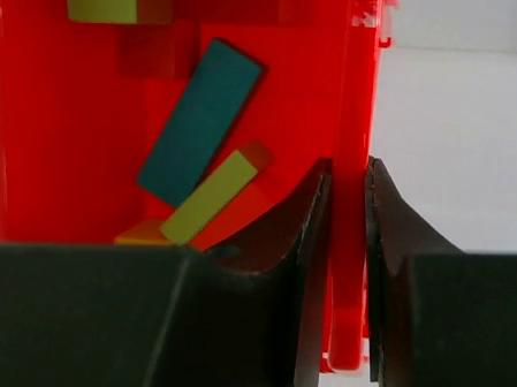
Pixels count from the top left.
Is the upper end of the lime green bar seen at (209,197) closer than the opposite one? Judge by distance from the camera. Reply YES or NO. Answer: YES
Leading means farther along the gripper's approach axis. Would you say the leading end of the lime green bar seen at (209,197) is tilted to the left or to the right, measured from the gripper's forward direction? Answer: Right.
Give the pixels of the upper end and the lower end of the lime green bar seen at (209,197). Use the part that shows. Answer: (247,158) and (169,239)
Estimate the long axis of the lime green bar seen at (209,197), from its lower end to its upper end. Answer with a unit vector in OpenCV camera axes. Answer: (0.62, -0.63, -0.47)
